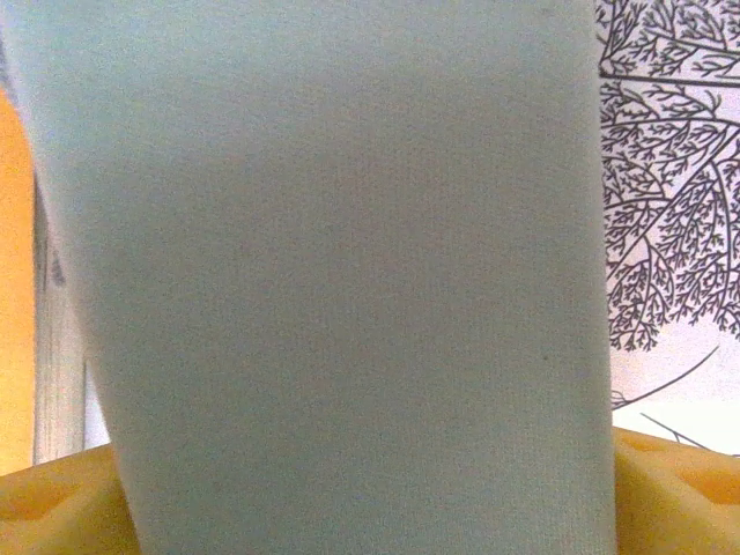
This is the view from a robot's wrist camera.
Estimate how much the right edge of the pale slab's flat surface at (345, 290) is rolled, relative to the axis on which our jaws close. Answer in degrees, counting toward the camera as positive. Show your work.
Normal (right, down, forward): (0.06, 0.15, -0.99)
Line between the fingertips: (1.00, -0.02, -0.01)
Result: -4
